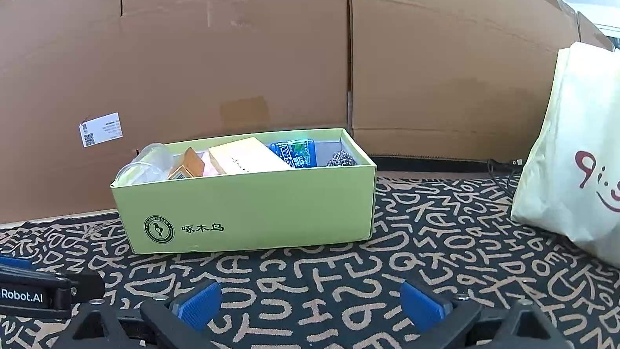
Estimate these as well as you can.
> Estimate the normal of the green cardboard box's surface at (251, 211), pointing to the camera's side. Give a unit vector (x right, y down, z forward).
[0.11, 0.45, -0.89]
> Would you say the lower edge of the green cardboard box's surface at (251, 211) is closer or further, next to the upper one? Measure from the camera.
Further.
